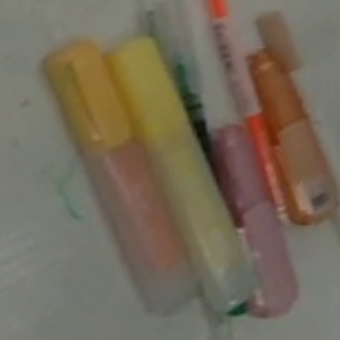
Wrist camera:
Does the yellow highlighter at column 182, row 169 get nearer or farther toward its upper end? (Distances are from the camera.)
nearer

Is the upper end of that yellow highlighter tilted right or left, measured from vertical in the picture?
left

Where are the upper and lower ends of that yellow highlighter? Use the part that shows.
column 130, row 40 and column 237, row 308

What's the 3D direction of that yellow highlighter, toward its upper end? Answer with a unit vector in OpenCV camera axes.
x=-0.38, y=-0.91, z=-0.20

